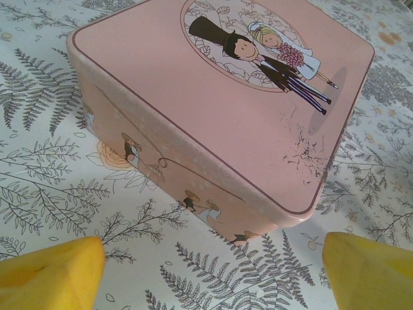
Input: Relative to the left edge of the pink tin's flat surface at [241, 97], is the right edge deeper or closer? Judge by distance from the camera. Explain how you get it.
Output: Normal (right, down, forward): x=0.29, y=-0.48, z=-0.83
Result: deeper
